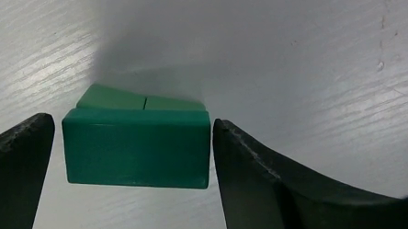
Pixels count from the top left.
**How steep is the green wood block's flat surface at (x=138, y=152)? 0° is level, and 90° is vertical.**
2 deg

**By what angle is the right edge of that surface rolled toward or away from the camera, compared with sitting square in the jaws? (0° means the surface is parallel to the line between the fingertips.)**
toward by 3 deg

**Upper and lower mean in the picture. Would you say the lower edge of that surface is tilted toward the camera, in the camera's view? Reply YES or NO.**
NO

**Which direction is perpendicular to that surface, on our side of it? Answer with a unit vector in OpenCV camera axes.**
(0.08, 0.34, -0.94)

